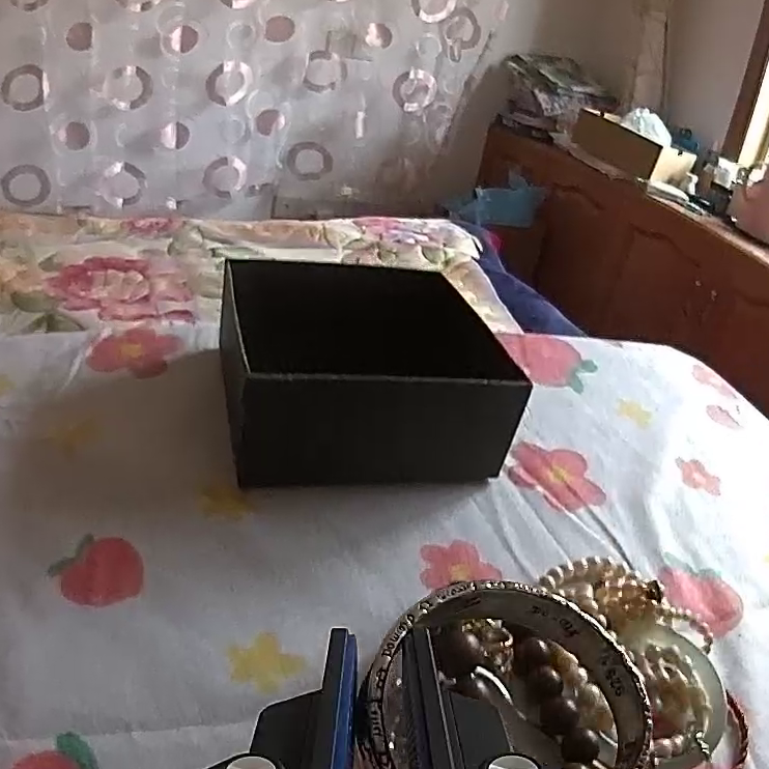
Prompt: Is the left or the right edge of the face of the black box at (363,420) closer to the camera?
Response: The left edge

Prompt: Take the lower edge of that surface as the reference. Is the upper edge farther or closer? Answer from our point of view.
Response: Closer

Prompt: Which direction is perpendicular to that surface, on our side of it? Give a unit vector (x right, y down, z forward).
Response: (0.25, 0.53, -0.81)

